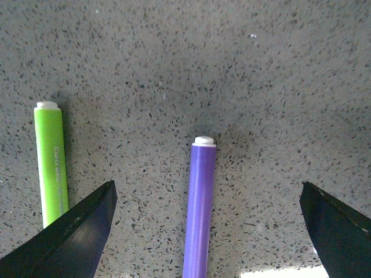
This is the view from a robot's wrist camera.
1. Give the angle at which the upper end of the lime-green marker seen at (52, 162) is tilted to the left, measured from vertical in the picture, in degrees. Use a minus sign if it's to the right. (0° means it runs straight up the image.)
5
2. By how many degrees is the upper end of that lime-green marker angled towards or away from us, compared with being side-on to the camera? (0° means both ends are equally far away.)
Towards by 4°.
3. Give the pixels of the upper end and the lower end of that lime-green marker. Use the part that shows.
(47, 101) and (58, 224)
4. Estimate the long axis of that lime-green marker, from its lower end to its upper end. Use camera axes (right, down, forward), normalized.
(-0.07, -1.00, -0.01)
